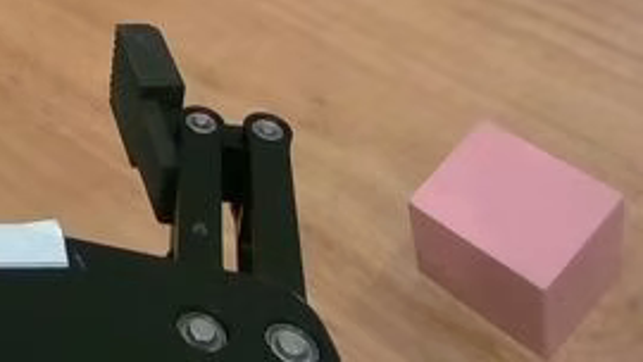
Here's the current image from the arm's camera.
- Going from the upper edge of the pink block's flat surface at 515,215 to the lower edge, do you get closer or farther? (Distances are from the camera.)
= Closer.
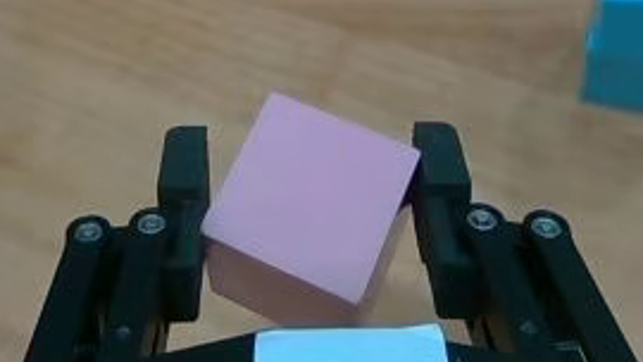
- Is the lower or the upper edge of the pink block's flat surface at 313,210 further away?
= Upper.
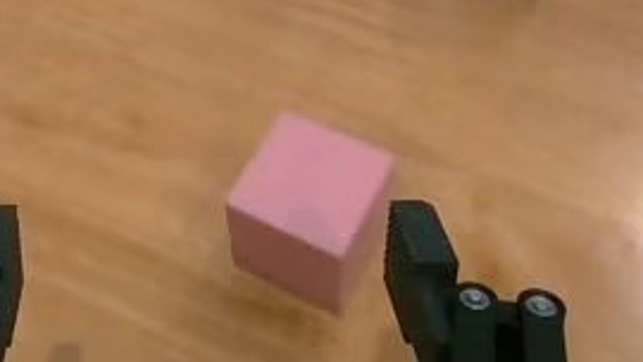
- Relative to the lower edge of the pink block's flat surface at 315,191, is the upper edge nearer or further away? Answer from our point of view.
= Further away.
